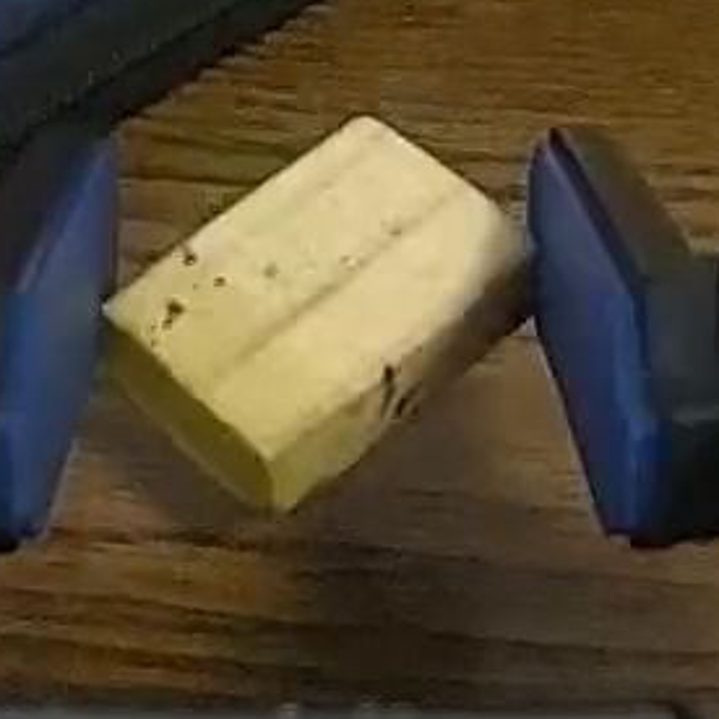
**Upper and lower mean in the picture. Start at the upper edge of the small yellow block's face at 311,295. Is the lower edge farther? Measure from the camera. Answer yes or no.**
No

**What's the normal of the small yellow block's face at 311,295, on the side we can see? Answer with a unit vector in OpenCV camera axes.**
(0.02, -0.63, -0.78)

